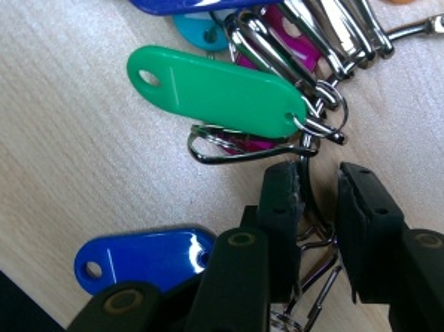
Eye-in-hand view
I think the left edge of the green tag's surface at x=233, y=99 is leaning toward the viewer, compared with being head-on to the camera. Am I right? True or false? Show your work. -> Normal (right, down, forward): (-0.27, 0.63, -0.73)
Result: False
